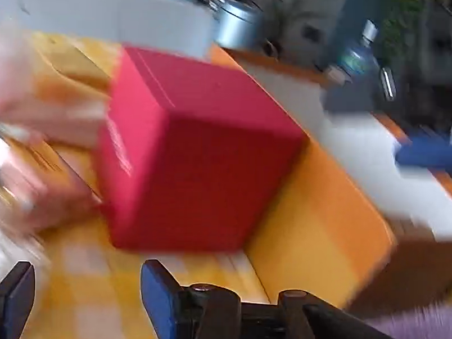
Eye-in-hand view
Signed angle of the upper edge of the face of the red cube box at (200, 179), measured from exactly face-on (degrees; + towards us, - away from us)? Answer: 40
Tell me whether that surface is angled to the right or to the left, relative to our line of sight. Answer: right
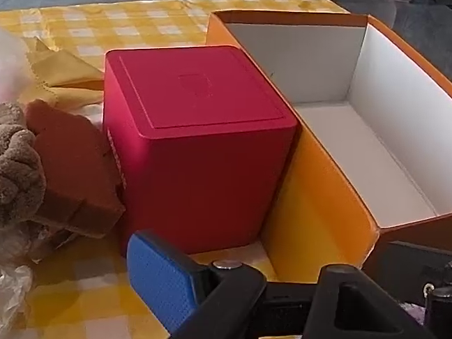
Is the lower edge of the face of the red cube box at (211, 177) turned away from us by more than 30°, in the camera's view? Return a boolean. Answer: true
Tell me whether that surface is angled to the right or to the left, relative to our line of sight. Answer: right
